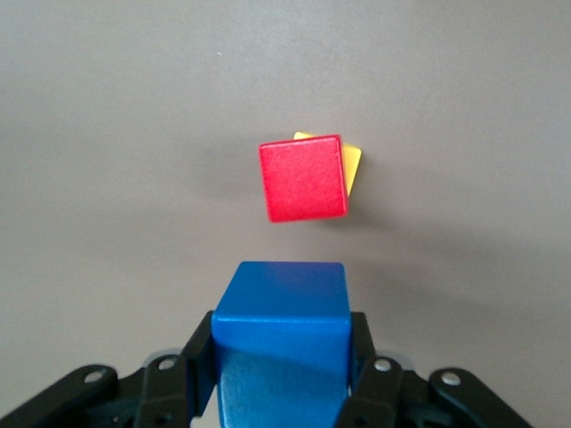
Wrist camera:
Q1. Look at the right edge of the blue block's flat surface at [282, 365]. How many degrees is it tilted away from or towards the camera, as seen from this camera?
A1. towards by 6 degrees

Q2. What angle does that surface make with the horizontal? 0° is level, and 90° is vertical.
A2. 5 degrees

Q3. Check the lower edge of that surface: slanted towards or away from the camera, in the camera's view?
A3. away

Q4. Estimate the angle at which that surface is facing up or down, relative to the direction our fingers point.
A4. down by 3 degrees

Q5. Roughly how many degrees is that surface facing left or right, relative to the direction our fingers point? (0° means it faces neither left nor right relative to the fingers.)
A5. left by 1 degree

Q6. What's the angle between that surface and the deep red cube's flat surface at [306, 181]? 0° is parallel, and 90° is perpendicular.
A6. 6 degrees

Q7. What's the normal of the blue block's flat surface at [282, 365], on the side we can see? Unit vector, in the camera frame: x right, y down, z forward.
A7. [-0.08, 0.21, -0.98]

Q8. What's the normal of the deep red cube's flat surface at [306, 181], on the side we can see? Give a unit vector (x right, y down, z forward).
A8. [-0.18, 0.21, -0.96]

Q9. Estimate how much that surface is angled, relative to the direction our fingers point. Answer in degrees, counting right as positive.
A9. -7

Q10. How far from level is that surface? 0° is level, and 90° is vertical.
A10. 1 degree

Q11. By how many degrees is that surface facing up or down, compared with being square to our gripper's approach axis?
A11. down by 3 degrees

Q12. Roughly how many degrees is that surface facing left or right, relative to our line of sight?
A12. left by 7 degrees

